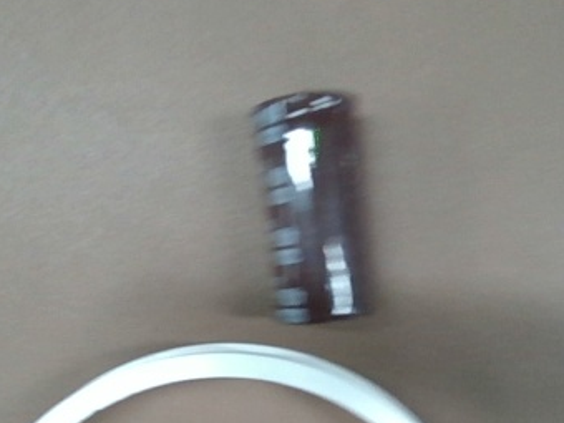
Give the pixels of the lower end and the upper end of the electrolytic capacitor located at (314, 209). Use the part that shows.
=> (323, 321) and (304, 92)
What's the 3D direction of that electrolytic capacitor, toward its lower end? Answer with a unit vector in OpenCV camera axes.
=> x=0.09, y=1.00, z=-0.01
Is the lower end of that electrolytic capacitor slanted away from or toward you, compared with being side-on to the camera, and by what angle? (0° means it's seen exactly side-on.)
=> toward me by 1°
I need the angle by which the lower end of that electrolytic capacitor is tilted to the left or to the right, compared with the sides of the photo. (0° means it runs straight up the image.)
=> to the right by 5°
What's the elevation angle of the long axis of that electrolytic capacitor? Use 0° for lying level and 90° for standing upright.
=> 2°
